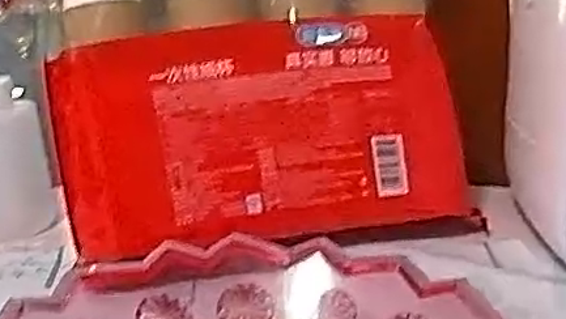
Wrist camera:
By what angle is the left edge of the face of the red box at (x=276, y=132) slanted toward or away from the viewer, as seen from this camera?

toward by 15°

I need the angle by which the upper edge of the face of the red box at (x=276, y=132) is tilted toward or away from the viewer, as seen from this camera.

away by 4°

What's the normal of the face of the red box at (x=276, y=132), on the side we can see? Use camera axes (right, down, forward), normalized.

x=0.27, y=-0.04, z=-0.96

